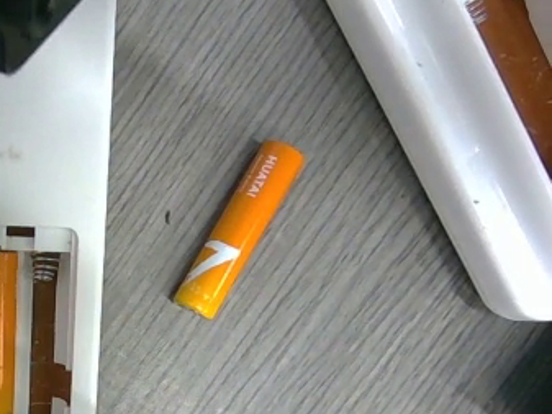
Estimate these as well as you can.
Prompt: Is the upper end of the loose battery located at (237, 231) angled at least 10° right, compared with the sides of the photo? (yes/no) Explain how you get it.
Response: Ends: upper (288, 144); lower (190, 312)
Result: Yes

